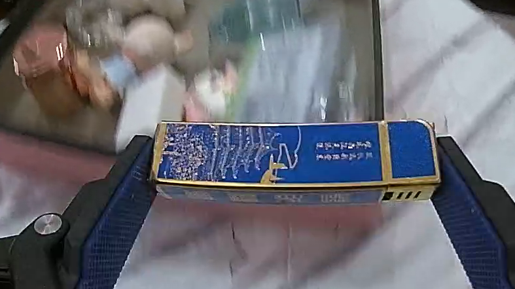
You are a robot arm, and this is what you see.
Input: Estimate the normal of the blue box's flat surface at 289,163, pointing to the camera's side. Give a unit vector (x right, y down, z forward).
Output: (-0.15, -0.47, -0.87)
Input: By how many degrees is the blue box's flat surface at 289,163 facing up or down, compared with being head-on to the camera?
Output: 25° up
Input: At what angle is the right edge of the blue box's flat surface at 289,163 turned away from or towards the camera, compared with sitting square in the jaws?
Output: 5° towards the camera
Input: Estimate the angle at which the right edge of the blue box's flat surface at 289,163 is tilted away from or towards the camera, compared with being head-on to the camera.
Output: 6° towards the camera
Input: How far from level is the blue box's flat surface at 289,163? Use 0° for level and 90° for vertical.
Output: 6°
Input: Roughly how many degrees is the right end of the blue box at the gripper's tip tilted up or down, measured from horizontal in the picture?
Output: 1° down
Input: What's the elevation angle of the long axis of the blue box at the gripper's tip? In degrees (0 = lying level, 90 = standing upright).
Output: 2°
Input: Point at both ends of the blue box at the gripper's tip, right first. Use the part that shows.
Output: 441,162 and 151,158
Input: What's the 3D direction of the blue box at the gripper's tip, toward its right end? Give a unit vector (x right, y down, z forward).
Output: (0.98, 0.02, -0.18)
